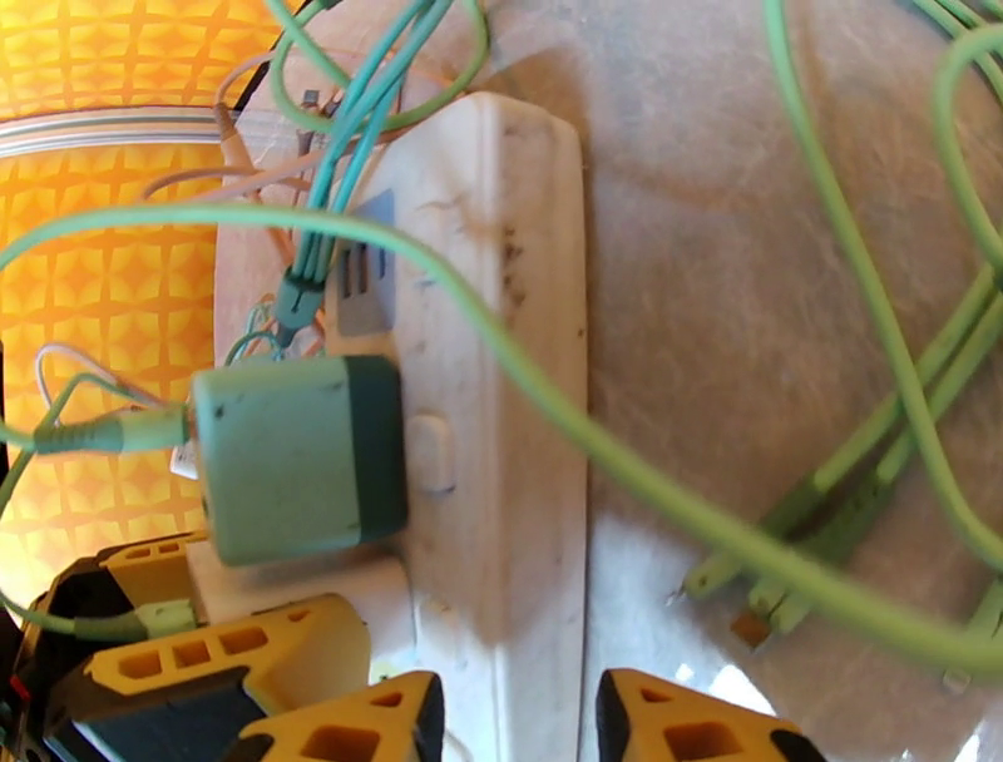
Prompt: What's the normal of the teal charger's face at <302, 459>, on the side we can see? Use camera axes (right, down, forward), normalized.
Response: (0.56, 0.02, -0.83)

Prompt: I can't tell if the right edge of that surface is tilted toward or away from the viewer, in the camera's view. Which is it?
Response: away from the viewer

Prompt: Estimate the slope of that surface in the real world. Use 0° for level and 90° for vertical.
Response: 84 degrees

